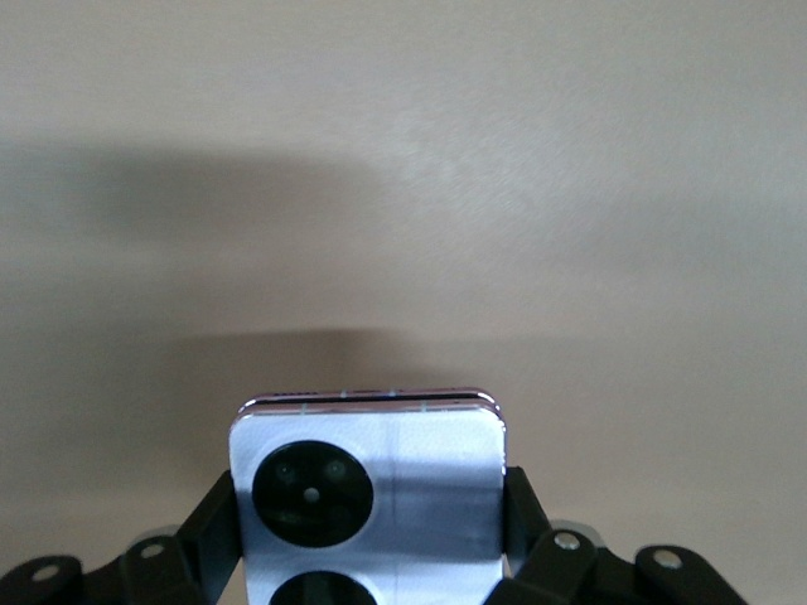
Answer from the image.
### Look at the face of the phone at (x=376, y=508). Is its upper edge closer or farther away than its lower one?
closer

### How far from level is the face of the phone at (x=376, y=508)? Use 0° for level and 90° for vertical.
8 degrees

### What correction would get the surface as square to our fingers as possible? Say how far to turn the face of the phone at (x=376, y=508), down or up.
turn it 4 degrees up

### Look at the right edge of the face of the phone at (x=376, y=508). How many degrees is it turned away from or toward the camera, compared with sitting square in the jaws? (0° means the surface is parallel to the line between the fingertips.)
1 degree away

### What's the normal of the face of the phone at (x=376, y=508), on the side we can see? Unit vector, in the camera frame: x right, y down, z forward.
(0.02, 0.17, -0.98)

